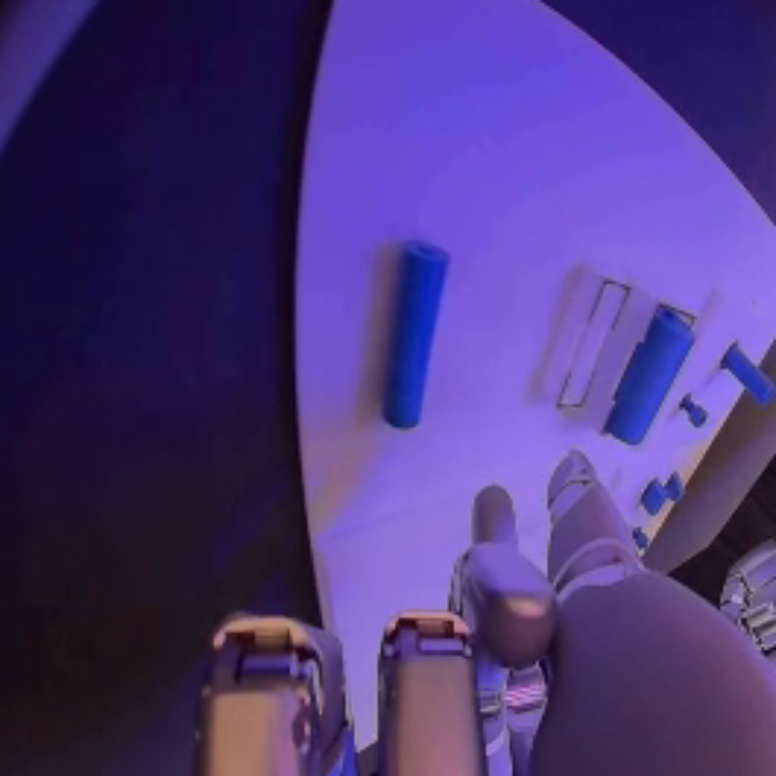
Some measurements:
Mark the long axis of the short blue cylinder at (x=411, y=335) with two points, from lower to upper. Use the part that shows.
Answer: (x=400, y=426) and (x=427, y=243)
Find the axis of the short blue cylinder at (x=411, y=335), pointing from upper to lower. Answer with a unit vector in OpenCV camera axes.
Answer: x=-0.09, y=0.87, z=0.48
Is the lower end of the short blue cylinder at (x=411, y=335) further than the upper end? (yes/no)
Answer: yes
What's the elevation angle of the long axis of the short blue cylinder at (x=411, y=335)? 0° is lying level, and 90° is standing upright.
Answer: 1 degree
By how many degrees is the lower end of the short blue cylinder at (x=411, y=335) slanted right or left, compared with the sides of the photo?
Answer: left by 8 degrees
